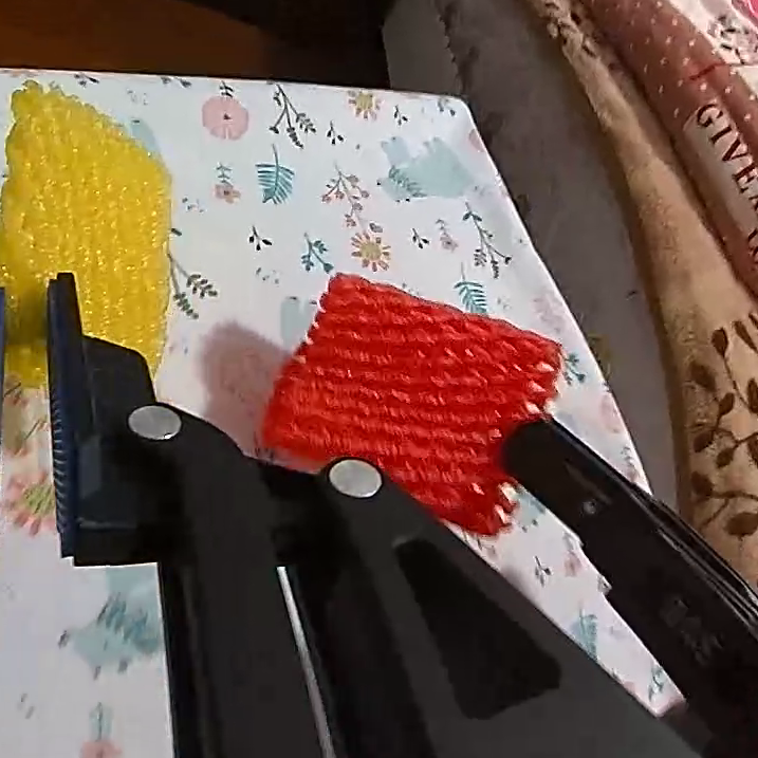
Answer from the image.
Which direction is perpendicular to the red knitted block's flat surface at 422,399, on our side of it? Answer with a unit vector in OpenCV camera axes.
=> [0.23, -0.18, -0.96]
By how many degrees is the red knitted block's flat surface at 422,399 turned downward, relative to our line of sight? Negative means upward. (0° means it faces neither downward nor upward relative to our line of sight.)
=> -9
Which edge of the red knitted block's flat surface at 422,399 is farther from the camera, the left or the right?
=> The right edge.
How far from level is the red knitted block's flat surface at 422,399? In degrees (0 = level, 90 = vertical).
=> 27°.
